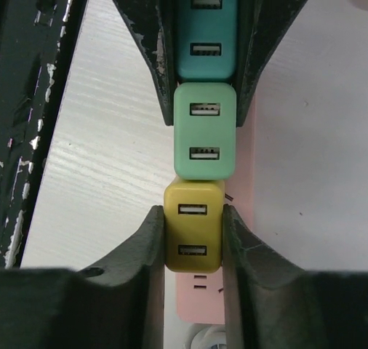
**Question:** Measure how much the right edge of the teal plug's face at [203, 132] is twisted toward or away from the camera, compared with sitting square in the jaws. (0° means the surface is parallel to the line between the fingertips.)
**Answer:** 1° toward the camera

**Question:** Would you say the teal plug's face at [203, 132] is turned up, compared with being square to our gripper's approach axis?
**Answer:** Yes

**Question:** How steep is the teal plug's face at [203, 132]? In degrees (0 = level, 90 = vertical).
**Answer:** 2°

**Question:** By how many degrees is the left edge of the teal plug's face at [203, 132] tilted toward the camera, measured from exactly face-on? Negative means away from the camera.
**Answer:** 0

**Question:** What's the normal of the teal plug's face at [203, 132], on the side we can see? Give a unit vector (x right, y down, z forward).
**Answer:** [-0.06, 0.12, -0.99]

